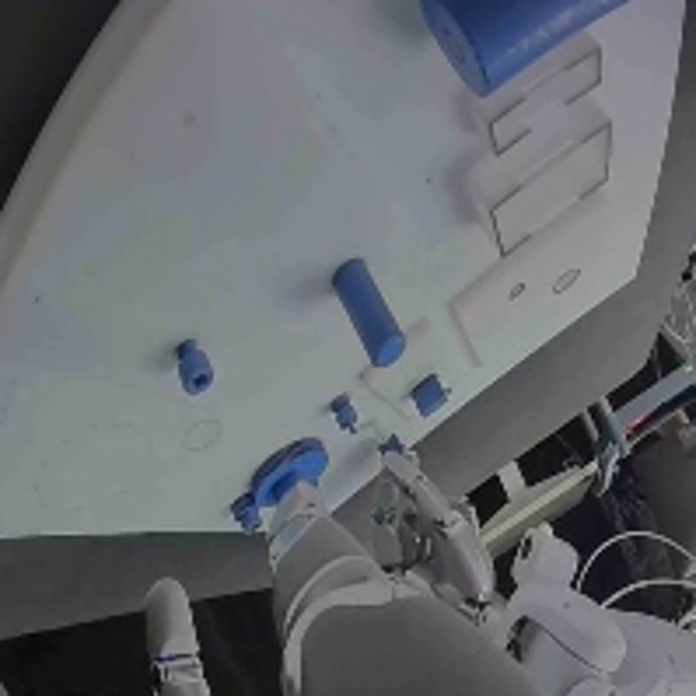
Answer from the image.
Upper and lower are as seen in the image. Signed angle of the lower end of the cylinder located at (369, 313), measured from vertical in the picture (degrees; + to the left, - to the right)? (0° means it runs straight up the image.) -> -27
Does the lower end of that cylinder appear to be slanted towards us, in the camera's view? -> yep
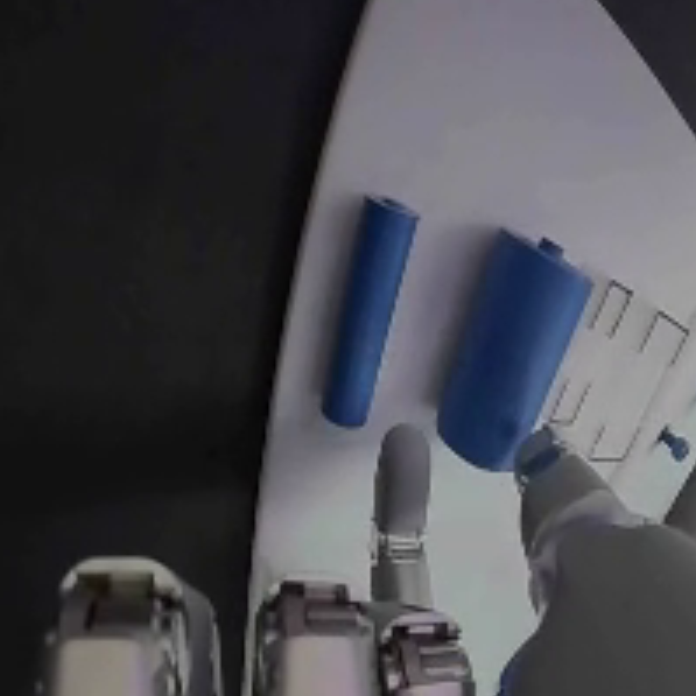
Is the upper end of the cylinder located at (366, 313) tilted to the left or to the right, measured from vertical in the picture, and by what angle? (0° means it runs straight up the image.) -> 12 degrees to the right
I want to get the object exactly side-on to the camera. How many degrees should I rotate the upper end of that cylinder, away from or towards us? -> turn it 17 degrees away from us
